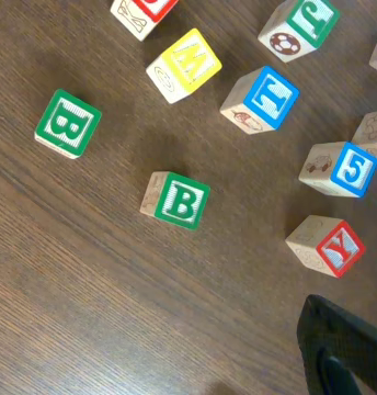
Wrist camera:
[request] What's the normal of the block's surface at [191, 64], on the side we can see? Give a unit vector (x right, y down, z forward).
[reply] x=0.35, y=0.07, z=-0.93
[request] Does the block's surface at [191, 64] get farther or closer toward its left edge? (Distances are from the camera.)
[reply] Closer.
